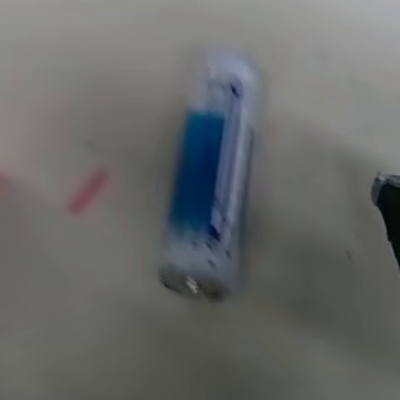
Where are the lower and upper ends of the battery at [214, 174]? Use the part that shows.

[195, 297] and [232, 50]

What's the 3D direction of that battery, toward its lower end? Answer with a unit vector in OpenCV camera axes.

(-0.14, 0.85, -0.51)

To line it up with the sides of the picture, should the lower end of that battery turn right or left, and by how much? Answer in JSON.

{"turn": "right", "degrees": 8}

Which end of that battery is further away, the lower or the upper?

upper

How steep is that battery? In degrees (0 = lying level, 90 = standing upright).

1 degree

